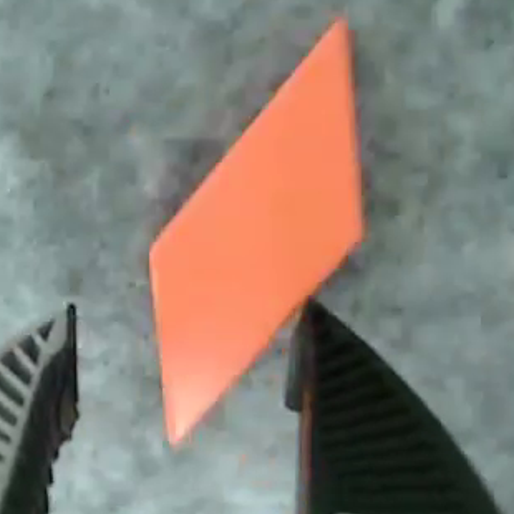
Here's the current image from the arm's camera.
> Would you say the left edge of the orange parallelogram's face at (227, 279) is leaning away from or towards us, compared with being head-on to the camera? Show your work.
Normal (right, down, forward): [-0.43, -0.06, -0.90]
Result: away
